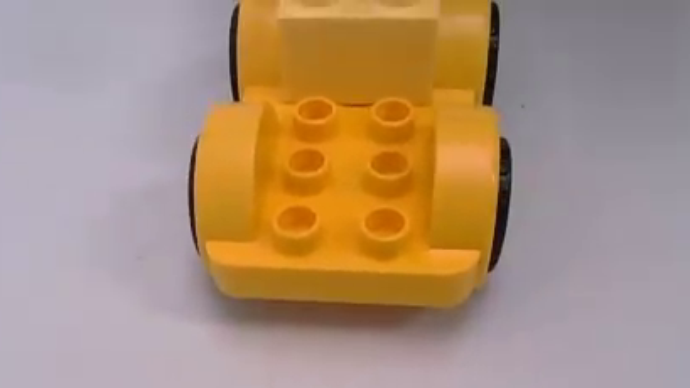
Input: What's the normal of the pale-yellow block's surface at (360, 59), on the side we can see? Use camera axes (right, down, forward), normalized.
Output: [-0.10, 0.53, -0.84]
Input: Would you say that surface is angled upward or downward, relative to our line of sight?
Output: Downward.
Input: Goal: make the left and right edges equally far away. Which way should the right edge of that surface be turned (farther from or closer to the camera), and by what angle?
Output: Turn it farther from the camera by 5 degrees.
